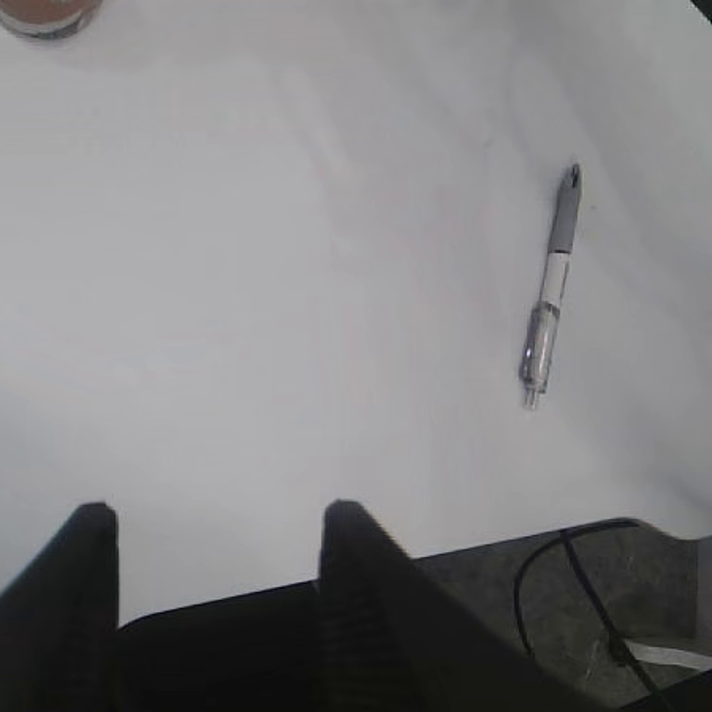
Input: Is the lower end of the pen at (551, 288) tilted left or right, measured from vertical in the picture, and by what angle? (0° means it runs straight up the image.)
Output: left by 11 degrees
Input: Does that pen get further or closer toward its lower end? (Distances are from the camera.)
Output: closer
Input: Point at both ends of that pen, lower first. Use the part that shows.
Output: (528, 408) and (576, 163)
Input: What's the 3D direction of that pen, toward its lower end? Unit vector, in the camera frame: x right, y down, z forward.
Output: (-0.20, 0.98, -0.09)
